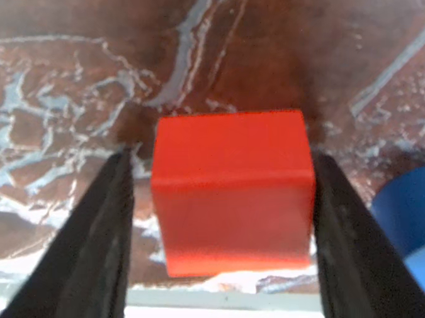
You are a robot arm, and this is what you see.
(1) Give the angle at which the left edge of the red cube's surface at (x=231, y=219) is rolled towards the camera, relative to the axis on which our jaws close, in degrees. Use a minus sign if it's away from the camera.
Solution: 1
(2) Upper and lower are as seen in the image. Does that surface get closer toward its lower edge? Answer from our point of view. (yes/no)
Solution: no
